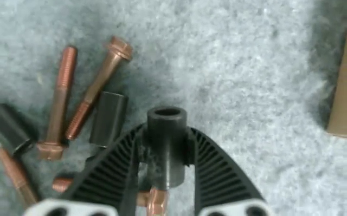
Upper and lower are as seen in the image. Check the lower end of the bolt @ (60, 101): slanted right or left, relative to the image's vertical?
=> Left.
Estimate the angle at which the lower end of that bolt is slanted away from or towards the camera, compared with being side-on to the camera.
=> 3° towards.
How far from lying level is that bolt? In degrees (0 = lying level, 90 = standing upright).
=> 3°.
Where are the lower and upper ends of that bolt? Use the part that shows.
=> (49, 159) and (70, 46)
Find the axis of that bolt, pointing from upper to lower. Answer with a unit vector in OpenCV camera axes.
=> (-0.11, 0.99, -0.07)
